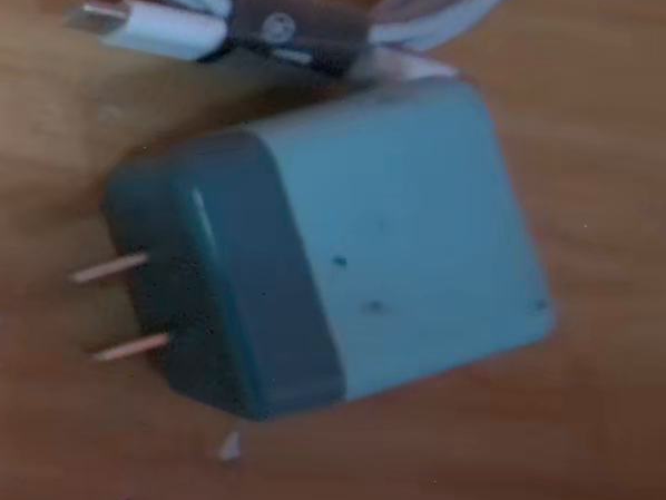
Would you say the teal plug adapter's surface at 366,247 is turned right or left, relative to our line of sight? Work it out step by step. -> Normal (right, down, forward): (0.62, 0.01, -0.78)
Result: right
